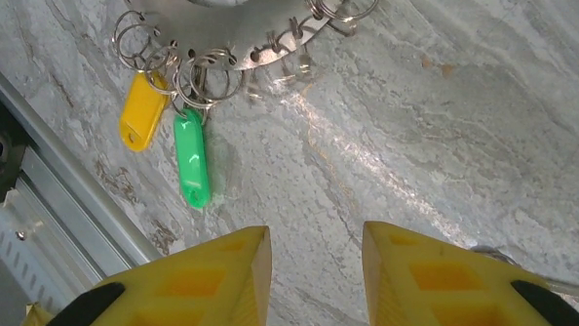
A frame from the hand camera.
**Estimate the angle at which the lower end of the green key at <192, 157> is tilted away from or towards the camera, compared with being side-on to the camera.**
away by 15 degrees

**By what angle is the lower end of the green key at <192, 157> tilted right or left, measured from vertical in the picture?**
right by 7 degrees

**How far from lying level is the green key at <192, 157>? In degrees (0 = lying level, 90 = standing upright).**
1 degree

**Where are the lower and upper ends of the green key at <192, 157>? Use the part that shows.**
<198, 209> and <186, 107>

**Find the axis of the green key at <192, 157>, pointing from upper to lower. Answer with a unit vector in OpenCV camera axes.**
x=0.09, y=0.95, z=0.29

